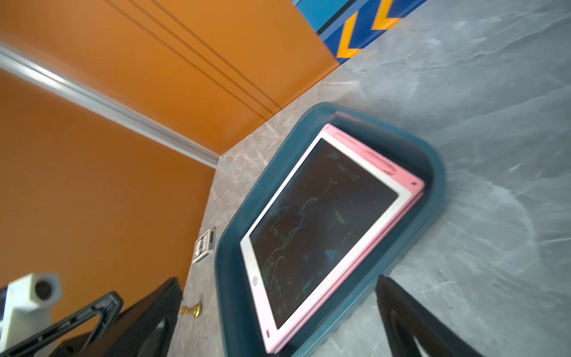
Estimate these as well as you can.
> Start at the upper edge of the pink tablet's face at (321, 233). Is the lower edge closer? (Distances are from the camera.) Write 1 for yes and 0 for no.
1
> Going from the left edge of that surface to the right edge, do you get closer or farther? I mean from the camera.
closer
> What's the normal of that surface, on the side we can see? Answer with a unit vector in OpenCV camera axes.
[-0.72, -0.38, -0.59]
